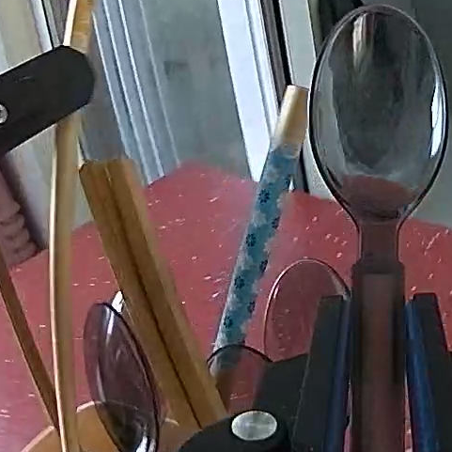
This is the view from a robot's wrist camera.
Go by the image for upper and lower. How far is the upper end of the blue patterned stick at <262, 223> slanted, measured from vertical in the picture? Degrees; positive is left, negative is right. -17
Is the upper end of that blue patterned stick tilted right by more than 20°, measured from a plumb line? yes
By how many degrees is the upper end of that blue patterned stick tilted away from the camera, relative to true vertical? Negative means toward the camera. 16
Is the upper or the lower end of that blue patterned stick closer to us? the upper end
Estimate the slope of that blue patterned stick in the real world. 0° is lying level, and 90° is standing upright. 57°
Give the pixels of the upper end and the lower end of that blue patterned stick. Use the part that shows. <305, 89> and <224, 358>
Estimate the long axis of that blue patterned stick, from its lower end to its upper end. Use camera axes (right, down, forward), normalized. (0.28, -0.94, -0.20)
